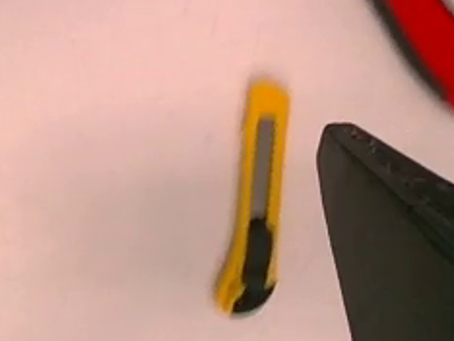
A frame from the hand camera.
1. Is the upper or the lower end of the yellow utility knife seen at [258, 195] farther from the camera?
lower
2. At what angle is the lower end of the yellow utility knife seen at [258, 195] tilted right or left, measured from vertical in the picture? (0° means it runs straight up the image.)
6° left
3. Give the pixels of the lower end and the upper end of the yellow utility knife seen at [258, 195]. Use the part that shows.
[246, 317] and [270, 78]
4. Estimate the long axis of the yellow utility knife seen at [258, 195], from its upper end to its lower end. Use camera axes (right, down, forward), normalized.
x=-0.10, y=0.97, z=0.23
